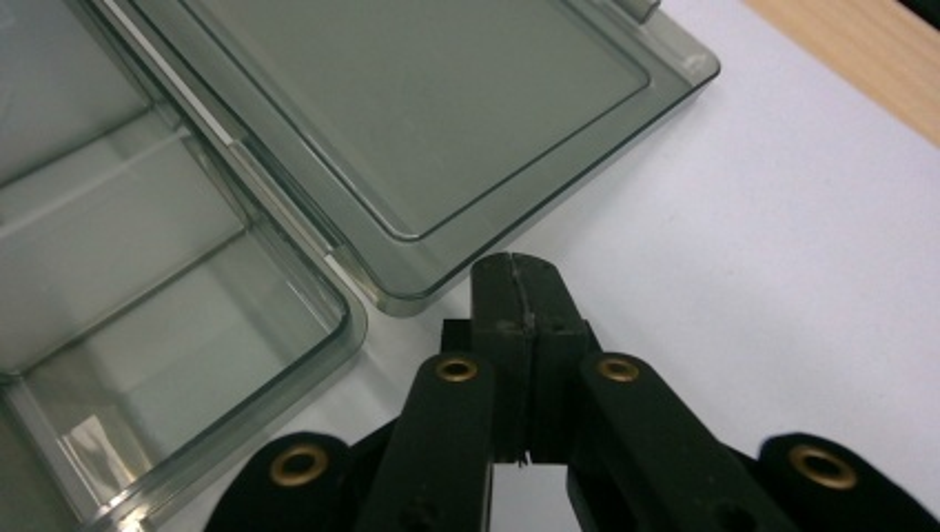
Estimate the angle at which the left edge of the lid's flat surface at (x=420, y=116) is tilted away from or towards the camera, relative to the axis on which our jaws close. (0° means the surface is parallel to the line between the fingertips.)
Towards by 5 degrees
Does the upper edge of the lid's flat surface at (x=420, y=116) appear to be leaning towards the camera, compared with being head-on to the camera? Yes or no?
No
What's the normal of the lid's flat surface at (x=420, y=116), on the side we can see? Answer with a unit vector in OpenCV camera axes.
(0.10, -0.37, -0.92)
